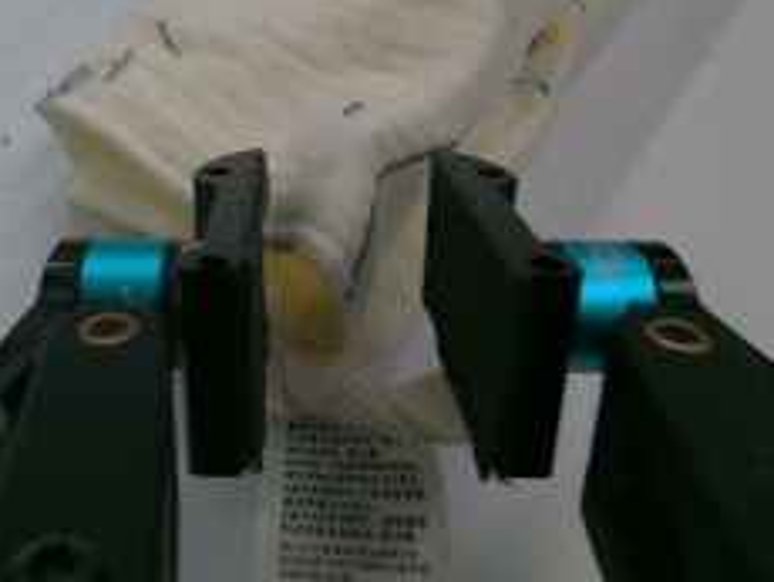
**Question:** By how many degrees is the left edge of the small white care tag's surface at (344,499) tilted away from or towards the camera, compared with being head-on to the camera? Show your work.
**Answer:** Normal (right, down, forward): x=0.18, y=-0.42, z=-0.89
Result: 8 deg towards

